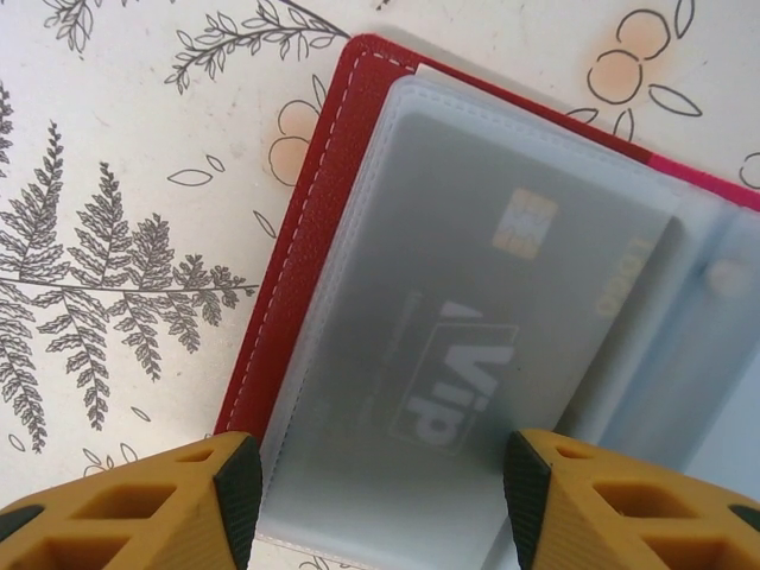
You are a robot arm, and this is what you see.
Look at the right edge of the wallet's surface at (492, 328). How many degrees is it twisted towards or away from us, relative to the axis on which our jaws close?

Towards by 5 degrees.

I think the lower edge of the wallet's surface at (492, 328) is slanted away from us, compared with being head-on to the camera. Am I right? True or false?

True.

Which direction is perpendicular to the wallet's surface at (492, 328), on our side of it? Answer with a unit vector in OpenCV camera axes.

(-0.09, 0.22, -0.97)

